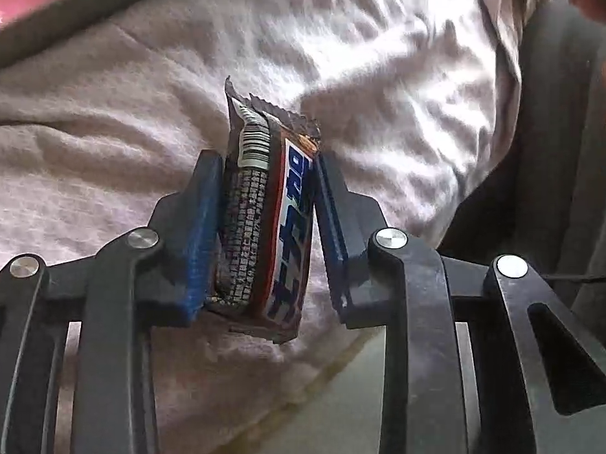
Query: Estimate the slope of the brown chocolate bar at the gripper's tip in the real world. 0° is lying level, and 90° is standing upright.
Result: 4 degrees
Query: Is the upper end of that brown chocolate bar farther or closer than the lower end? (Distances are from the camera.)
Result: farther
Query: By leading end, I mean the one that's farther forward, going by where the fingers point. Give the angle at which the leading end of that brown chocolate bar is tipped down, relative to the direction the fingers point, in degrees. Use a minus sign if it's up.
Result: -40
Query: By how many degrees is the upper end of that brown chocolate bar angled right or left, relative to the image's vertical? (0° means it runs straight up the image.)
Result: right by 5 degrees
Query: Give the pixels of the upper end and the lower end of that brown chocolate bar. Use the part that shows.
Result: (276, 82) and (252, 341)
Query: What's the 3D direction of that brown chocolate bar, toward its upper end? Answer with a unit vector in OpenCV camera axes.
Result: [0.05, -0.98, 0.20]
